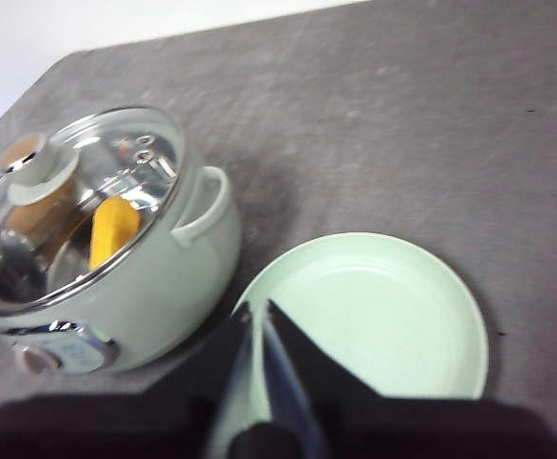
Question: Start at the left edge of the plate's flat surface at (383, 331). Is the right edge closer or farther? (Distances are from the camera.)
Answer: Closer.

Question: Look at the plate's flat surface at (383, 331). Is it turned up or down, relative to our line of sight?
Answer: Up.

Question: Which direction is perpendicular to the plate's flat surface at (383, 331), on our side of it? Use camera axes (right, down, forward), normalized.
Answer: x=-0.35, y=-0.57, z=-0.74

